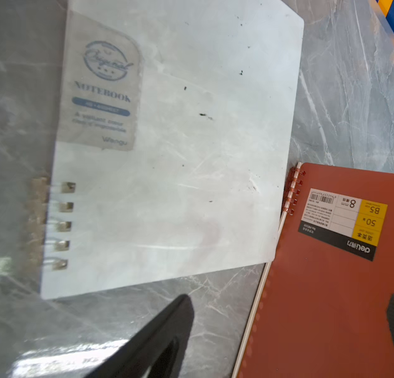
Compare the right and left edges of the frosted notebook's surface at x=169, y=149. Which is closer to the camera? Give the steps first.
Normal (right, down, forward): [0.28, 0.11, -0.95]
Result: Left
